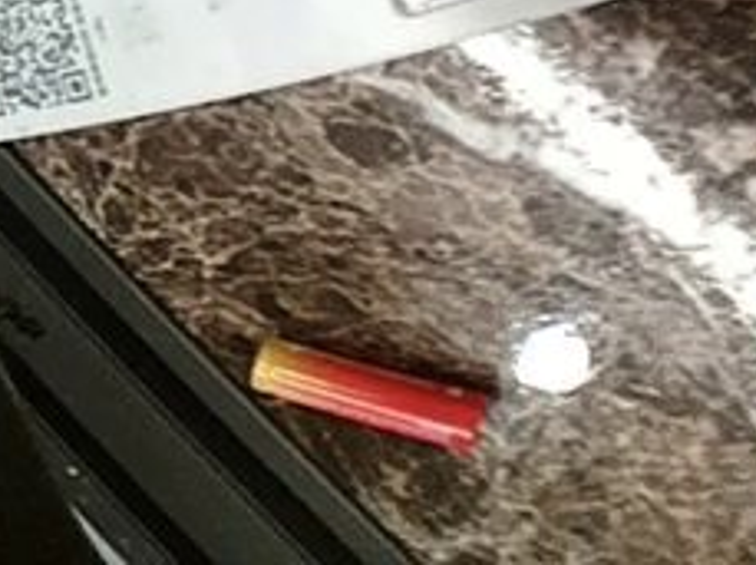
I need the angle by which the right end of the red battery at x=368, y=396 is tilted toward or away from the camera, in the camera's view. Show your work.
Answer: Ends: right x=482, y=427; left x=255, y=363
Axis, left to right (right, down, forward): [0.94, 0.25, -0.24]
Result: 13° toward the camera
